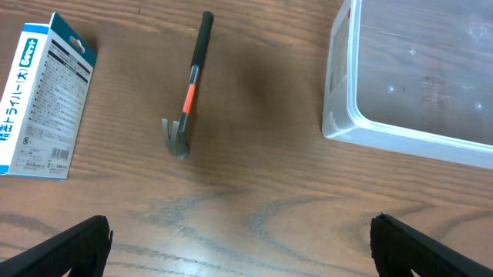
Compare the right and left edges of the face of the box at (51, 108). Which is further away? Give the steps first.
Normal (right, down, forward): x=0.99, y=0.11, z=0.05
Result: the right edge
